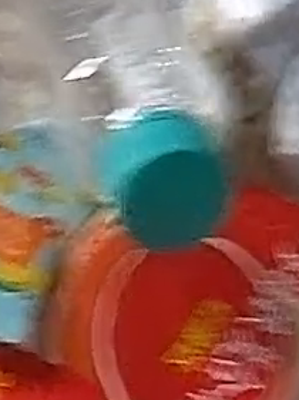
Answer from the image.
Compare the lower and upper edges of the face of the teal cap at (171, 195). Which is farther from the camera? lower
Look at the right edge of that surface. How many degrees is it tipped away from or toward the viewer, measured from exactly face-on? away by 18°
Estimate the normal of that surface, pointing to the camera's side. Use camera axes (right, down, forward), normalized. (0.25, 0.50, -0.83)
